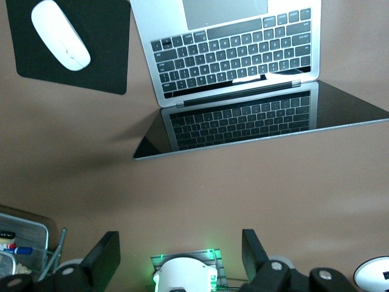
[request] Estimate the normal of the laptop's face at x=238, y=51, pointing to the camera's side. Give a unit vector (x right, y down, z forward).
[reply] x=-0.03, y=0.44, z=-0.90
